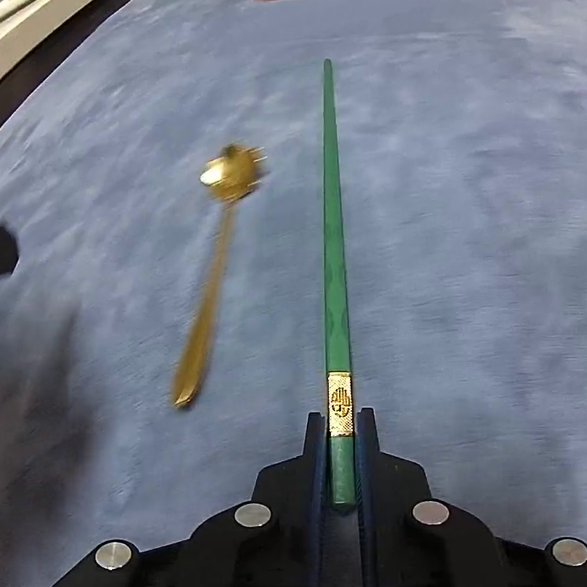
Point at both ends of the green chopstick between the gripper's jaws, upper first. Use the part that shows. (327, 59) and (344, 513)
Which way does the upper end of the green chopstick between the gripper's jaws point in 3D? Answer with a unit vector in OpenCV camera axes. x=0.02, y=-0.82, z=0.58
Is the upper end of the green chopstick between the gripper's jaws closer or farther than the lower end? farther
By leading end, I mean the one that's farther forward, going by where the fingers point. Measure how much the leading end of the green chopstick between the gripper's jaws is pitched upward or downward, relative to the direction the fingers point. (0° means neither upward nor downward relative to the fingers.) 43° up
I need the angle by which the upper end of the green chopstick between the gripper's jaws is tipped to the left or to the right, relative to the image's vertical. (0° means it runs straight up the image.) 2° left
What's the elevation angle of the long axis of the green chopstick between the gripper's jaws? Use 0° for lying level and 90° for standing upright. 2°
